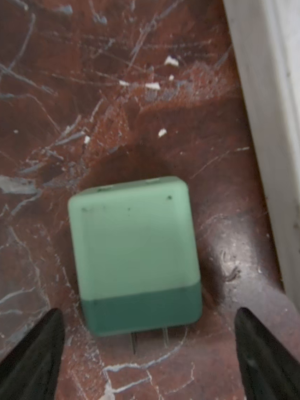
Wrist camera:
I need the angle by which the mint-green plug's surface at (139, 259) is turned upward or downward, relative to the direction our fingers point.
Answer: 18° up
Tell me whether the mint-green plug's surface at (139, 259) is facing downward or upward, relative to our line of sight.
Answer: down
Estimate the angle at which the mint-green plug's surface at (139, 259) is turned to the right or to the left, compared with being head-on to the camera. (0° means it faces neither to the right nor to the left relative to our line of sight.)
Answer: 3° left
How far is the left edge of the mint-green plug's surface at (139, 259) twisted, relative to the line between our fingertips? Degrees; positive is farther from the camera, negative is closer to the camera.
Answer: 1
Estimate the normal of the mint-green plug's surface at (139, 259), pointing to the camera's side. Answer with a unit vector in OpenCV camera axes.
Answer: (-0.01, 0.21, -0.98)
